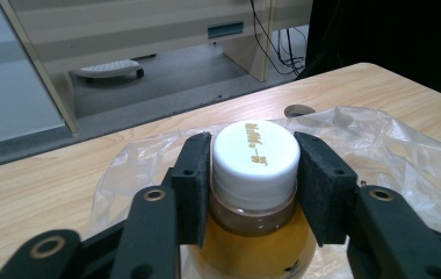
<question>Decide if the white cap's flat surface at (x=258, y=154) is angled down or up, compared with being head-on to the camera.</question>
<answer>Up.</answer>
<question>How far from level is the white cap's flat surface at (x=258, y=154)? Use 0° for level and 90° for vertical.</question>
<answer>3 deg.</answer>
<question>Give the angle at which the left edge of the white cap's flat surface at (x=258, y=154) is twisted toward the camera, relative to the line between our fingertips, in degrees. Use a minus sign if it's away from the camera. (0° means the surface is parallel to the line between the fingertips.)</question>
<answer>2</answer>
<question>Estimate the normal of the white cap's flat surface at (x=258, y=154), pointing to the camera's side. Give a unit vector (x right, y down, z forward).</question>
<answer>x=0.02, y=-0.78, z=-0.62</answer>
